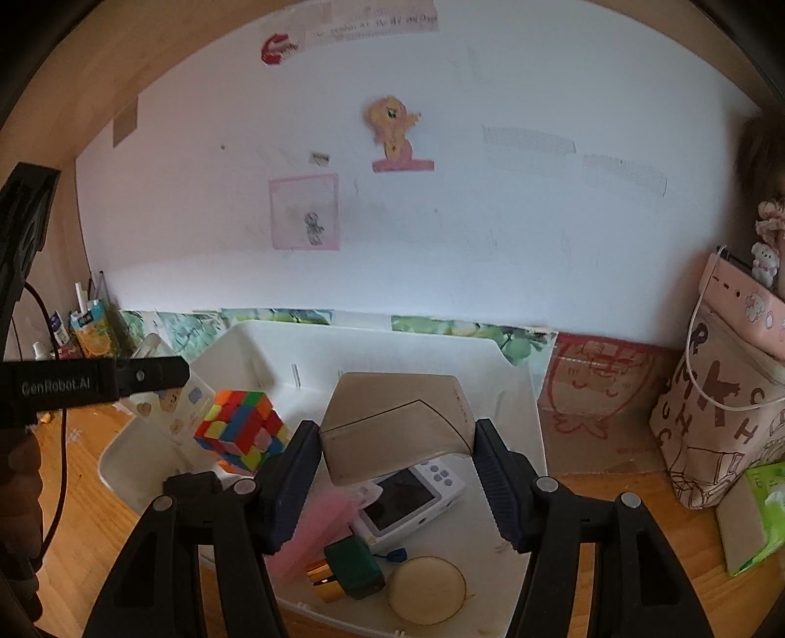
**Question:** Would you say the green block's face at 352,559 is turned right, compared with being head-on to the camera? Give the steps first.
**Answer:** Normal (right, down, forward): [-0.07, -0.85, -0.52]
Result: no

